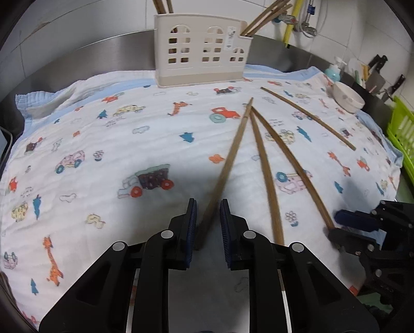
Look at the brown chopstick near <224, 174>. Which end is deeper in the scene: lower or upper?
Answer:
Upper
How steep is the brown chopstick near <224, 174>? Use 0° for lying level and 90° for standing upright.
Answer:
0°
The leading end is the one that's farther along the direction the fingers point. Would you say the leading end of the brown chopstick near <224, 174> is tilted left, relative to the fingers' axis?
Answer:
No
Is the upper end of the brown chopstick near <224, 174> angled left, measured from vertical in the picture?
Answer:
No
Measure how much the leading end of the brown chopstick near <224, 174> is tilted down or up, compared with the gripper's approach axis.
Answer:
34° up
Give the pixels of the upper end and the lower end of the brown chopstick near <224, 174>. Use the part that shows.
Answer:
<252, 97> and <194, 249>
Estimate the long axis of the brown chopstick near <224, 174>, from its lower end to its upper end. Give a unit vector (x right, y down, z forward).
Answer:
(0.35, -0.72, 0.60)
